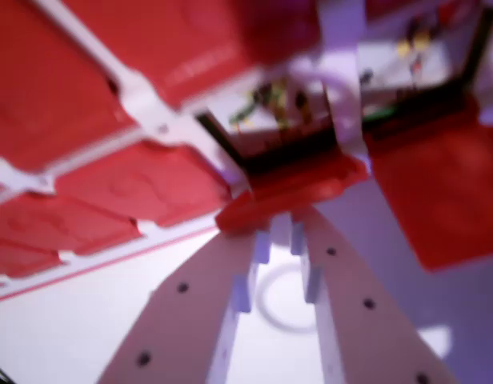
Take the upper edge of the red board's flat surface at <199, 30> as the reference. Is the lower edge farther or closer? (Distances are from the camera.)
farther
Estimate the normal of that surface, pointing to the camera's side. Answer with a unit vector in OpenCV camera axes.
(0.18, 0.85, -0.49)
